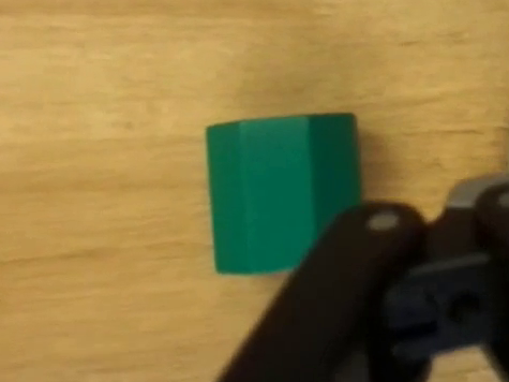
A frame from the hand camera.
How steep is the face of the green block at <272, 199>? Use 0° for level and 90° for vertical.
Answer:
5 degrees
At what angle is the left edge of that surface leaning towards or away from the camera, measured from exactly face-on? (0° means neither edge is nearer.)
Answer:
away from the camera by 9 degrees
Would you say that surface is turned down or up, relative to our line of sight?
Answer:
down
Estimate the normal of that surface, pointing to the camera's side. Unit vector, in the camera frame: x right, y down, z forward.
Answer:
(-0.17, 0.14, -0.98)
